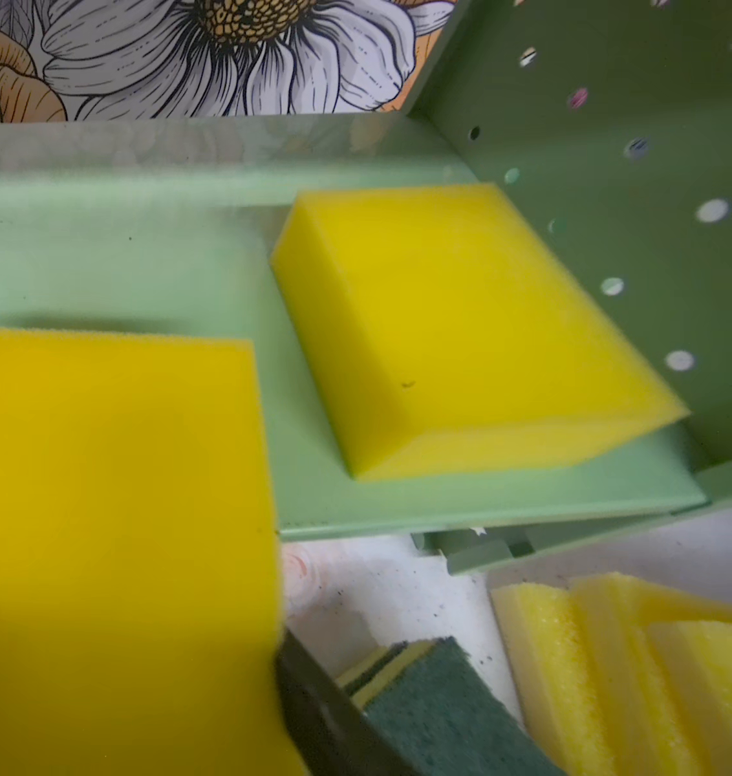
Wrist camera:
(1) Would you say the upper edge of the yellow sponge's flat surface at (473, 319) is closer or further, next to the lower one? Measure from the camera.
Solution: Further
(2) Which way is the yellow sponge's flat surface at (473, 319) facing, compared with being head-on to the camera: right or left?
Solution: Right
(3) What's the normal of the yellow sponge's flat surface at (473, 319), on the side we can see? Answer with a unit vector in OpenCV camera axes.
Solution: (0.46, -0.49, -0.74)
